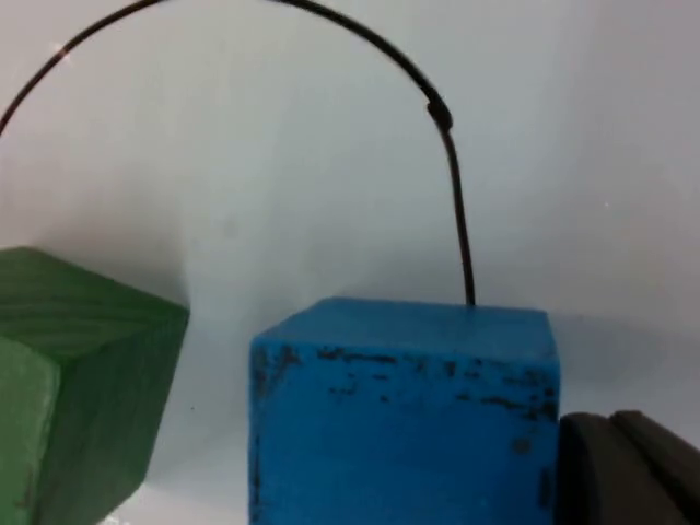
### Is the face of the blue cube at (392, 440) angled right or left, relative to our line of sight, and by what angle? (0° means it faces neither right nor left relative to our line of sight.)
left by 11°

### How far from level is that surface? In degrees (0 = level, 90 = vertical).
4°

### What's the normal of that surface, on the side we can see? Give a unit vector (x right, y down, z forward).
(-0.24, 0.01, -0.97)

